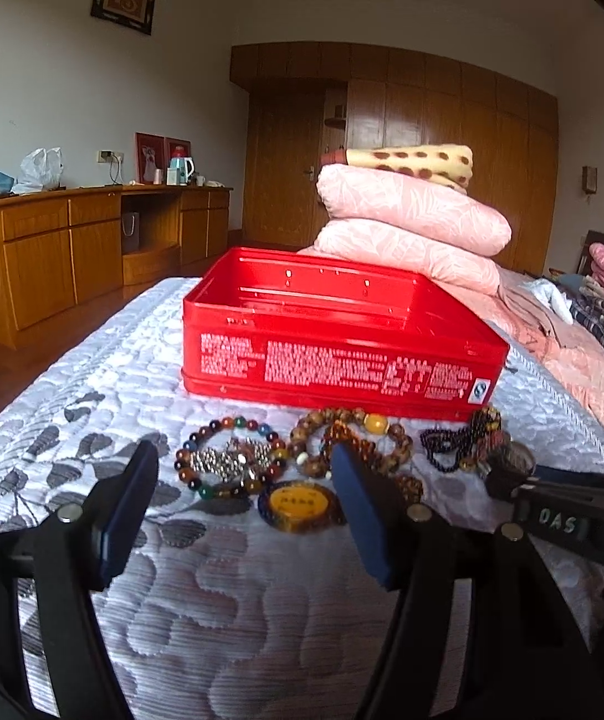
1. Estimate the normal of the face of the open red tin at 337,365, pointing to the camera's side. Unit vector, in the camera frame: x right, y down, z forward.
[0.02, 0.45, -0.89]
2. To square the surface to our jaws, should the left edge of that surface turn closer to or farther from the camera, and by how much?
Turn it closer to the camera by 8 degrees
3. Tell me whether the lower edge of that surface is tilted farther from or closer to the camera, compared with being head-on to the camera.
Farther from the camera
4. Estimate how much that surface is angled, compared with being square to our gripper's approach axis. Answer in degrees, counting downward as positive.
12
